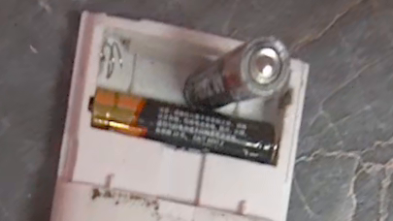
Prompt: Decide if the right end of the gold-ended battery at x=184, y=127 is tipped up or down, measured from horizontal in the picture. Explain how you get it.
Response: Ends: right x=278, y=147; left x=89, y=106
Result: down

